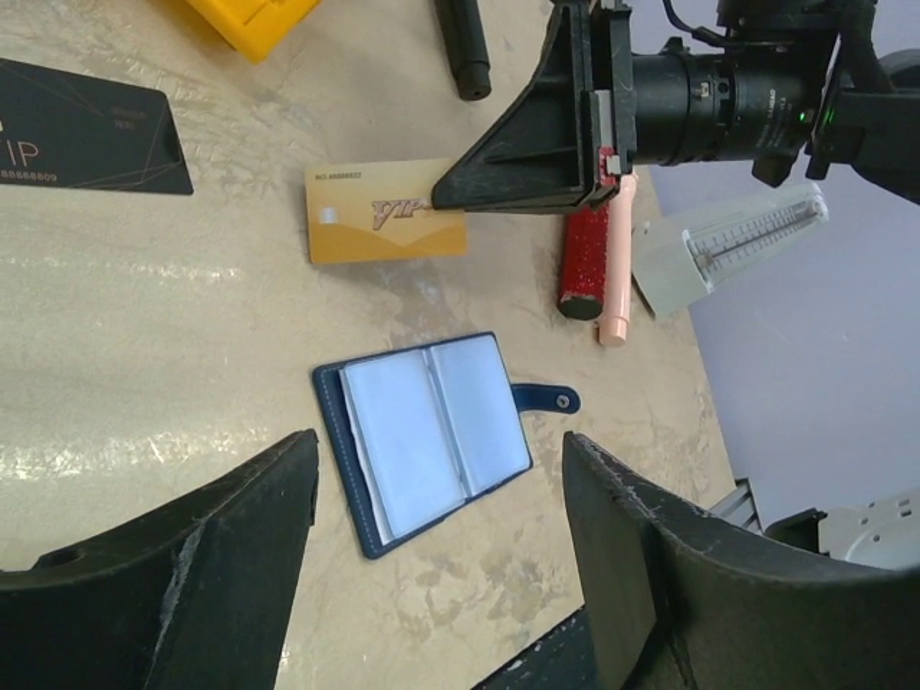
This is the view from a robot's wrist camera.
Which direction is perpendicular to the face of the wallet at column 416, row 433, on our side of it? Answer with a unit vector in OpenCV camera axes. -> (0.72, -0.27, -0.65)
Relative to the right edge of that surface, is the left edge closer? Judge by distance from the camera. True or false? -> true
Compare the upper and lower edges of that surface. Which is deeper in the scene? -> the upper edge
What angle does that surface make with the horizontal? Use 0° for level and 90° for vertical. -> 2 degrees
